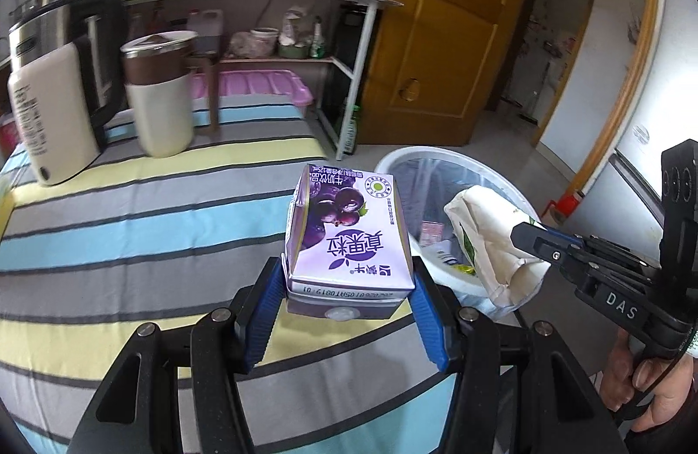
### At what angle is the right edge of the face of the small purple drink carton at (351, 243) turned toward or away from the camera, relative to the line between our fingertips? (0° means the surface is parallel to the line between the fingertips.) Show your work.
Normal (right, down, forward): (0.19, -0.58, -0.79)
Line between the fingertips: (1.00, 0.00, 0.02)
Result: away by 10°

